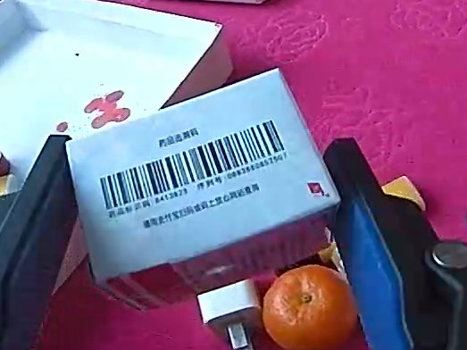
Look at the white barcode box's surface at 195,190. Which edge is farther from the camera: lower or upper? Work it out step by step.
Normal (right, down, forward): x=-0.11, y=-0.36, z=-0.93
Result: The upper edge
